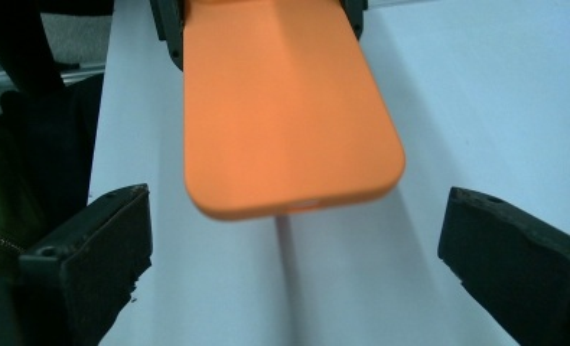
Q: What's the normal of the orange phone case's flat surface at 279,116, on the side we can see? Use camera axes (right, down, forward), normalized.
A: x=0.02, y=-0.49, z=-0.87
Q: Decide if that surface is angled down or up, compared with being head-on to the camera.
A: Up.
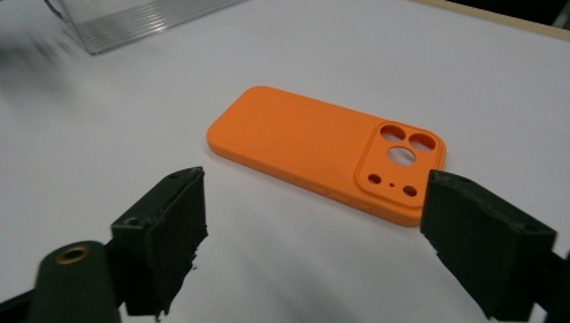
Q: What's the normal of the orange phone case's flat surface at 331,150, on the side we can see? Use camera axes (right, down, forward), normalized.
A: x=-0.04, y=-0.66, z=-0.75
